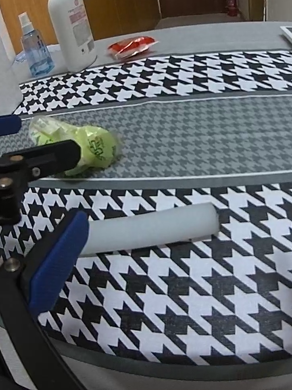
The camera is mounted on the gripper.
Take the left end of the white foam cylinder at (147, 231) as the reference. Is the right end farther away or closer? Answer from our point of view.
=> Closer
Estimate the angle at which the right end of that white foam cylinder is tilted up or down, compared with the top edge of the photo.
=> Up by 10 degrees
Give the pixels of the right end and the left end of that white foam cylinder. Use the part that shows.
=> (218, 216) and (77, 241)
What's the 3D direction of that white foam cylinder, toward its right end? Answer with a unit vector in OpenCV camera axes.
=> x=0.96, y=-0.20, z=-0.18
